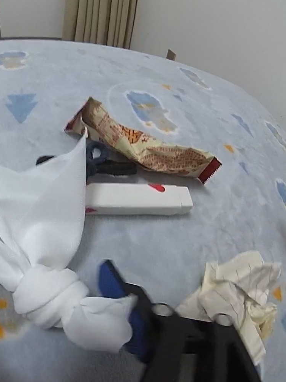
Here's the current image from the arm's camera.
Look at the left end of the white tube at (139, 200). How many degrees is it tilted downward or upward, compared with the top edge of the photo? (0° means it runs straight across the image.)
up by 2°
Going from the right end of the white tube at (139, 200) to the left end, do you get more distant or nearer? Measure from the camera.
nearer
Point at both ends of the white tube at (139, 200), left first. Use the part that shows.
(85, 198) and (192, 202)
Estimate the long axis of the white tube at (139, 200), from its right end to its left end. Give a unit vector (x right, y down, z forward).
x=-0.91, y=-0.04, z=-0.41
